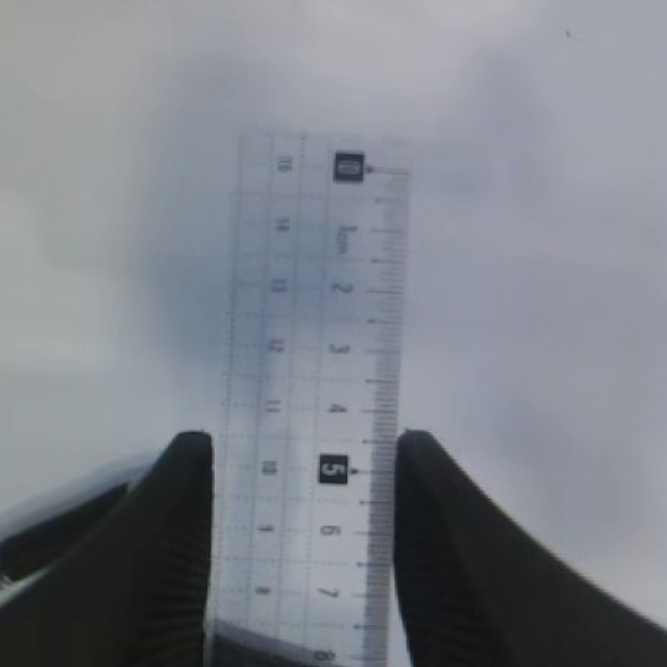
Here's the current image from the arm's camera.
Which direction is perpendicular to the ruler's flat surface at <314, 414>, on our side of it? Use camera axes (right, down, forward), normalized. (0.05, 0.12, -0.99)
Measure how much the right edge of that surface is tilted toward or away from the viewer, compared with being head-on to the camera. away from the viewer by 1°
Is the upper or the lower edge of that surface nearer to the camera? the upper edge
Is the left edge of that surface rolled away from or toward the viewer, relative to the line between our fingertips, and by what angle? away from the viewer by 1°
